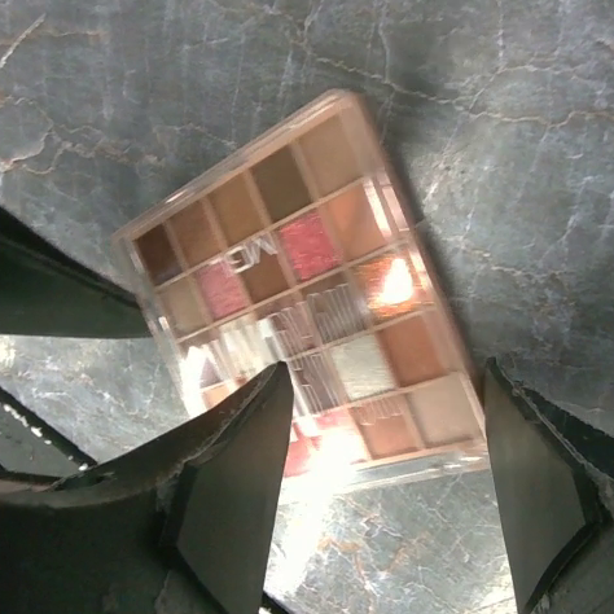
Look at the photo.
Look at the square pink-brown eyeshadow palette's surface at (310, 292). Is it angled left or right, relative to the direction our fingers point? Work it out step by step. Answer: Normal (right, down, forward): [-0.54, 0.24, -0.81]
Fingers: [0.10, -0.77, 0.63]
Result: Left.
